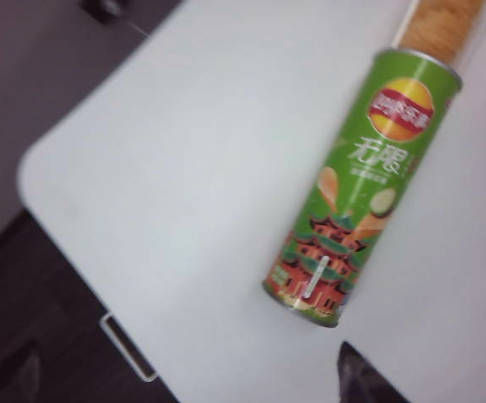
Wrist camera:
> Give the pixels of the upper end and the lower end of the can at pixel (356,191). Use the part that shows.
(422,53) and (298,313)
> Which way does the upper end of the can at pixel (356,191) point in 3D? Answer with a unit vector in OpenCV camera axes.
x=0.40, y=-0.91, z=-0.09
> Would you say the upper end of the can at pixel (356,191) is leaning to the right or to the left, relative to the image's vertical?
right
